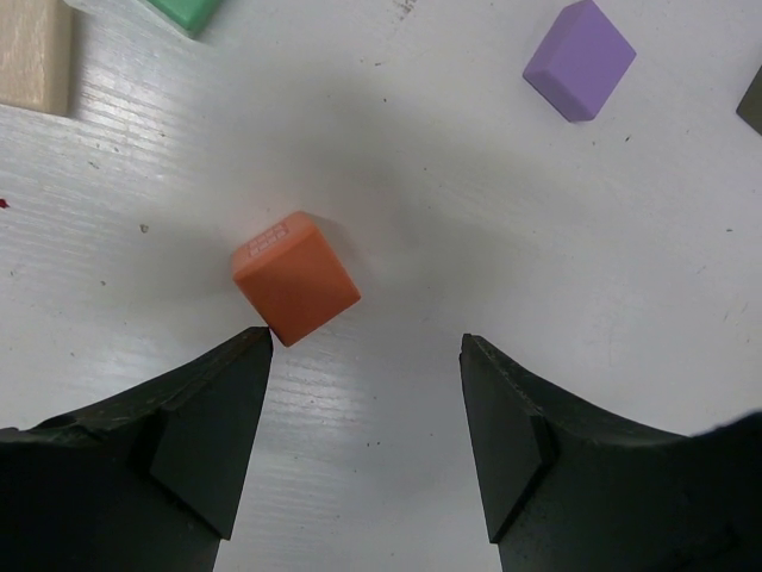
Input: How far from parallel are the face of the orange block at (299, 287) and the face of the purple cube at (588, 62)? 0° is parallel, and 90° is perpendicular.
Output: 1°.
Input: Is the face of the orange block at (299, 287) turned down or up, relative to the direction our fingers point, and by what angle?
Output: Up by 35°.
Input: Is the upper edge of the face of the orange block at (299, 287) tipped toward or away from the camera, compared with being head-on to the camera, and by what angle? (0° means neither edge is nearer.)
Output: Toward by 15°.
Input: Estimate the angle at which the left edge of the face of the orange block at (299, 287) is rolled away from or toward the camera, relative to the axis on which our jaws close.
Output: Toward by 16°.
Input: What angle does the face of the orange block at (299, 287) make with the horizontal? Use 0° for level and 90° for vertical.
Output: 2°.
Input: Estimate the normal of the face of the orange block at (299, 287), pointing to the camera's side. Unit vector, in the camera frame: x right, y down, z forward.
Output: (0.28, 0.26, -0.93)
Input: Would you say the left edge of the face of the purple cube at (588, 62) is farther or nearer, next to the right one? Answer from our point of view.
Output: Nearer.
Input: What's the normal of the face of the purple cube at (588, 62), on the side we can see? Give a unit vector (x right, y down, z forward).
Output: (0.28, 0.27, -0.92)
